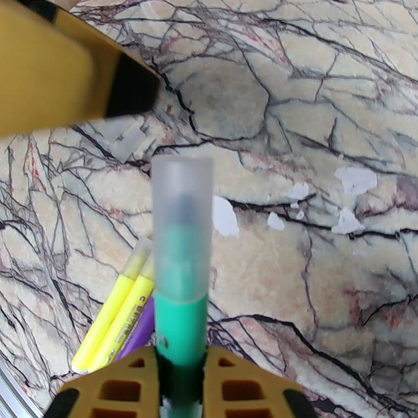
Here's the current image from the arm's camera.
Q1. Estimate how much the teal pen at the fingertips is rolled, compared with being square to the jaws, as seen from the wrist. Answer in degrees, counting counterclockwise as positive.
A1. -1

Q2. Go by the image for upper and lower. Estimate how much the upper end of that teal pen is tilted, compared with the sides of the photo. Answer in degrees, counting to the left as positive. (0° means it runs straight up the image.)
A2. 0

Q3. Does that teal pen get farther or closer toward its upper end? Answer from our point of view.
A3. Closer

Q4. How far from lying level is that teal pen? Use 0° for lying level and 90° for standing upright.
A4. 34°

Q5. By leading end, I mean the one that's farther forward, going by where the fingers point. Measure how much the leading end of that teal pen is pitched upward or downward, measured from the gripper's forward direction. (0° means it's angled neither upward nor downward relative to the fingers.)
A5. 72° upward

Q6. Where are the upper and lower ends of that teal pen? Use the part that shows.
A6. (183,155) and (182,417)

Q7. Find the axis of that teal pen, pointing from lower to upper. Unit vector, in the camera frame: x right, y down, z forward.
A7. [0.02, -0.97, -0.25]

